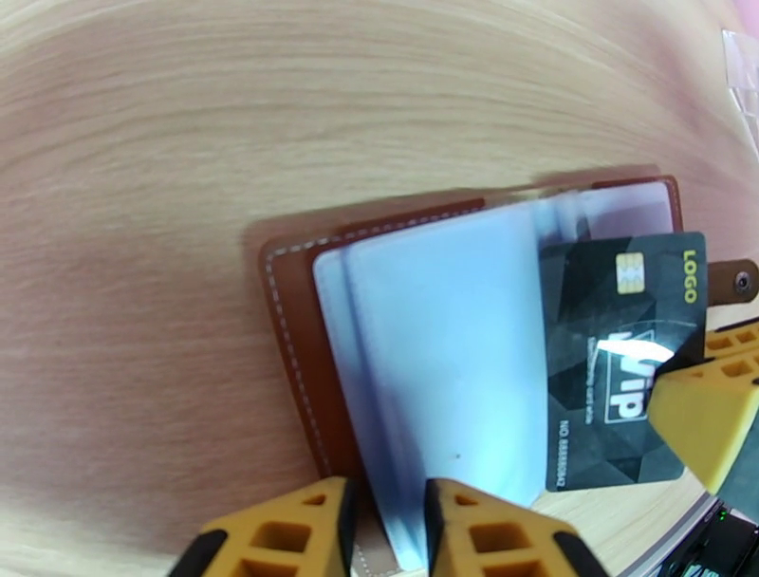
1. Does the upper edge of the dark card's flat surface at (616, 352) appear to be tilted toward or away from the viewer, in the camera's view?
Toward
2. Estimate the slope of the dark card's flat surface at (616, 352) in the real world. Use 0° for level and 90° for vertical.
42 deg
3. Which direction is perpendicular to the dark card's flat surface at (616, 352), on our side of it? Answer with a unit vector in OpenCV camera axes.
x=-0.37, y=0.18, z=-0.91
